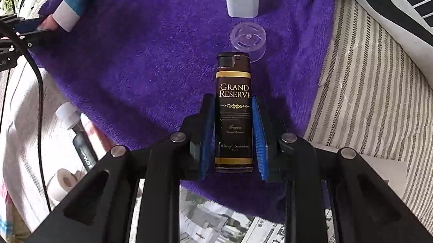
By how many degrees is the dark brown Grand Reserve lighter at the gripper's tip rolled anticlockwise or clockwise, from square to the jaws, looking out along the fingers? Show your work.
Ends: upper (x=233, y=52); lower (x=233, y=172)
Axis, lower to upper (right, down, forward): x=0.02, y=-0.99, z=0.10
Fingers: x=0.08, y=-0.58, z=0.81
Result: 0°.
